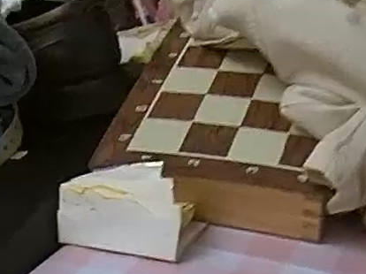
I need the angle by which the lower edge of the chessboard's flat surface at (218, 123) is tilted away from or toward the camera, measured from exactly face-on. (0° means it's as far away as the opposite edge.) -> 50° toward
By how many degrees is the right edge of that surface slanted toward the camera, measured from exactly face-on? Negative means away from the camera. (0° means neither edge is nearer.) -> 7
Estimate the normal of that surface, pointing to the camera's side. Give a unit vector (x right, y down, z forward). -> (-0.12, -0.74, -0.66)
